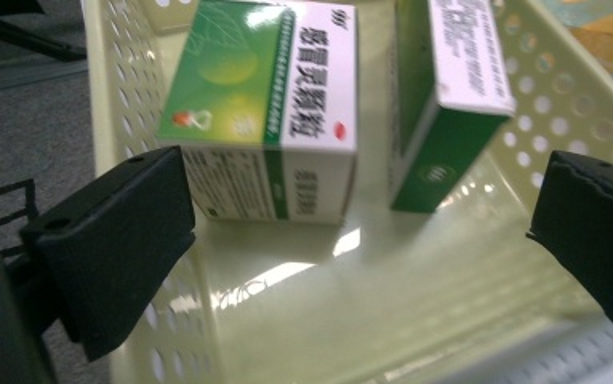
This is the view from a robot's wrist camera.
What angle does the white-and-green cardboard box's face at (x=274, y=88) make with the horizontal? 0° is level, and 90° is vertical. 1°
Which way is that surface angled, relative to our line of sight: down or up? up
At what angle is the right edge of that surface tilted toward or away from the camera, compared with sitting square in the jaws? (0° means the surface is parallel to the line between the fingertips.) away from the camera by 4°
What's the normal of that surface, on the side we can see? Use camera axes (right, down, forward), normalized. (-0.01, -0.44, -0.90)
